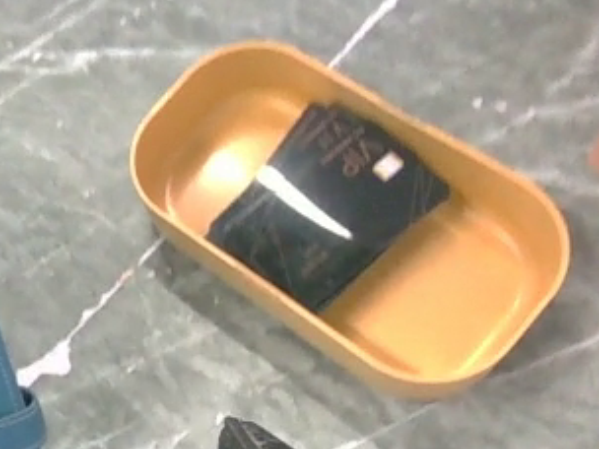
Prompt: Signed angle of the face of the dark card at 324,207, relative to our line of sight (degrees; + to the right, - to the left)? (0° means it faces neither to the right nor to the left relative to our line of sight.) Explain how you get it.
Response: Normal (right, down, forward): x=-0.04, y=-0.43, z=-0.90
Result: -1

